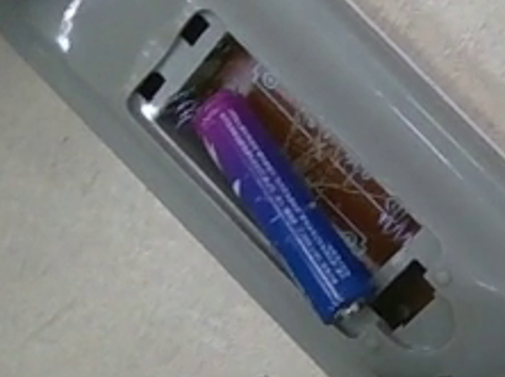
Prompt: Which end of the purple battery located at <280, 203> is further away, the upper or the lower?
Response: the upper end

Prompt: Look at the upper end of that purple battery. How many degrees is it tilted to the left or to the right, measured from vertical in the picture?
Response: to the left by 35°

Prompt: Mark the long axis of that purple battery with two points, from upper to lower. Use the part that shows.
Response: <207, 98> and <352, 306>

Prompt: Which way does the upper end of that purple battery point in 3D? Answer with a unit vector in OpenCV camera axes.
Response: [-0.55, -0.80, 0.23]

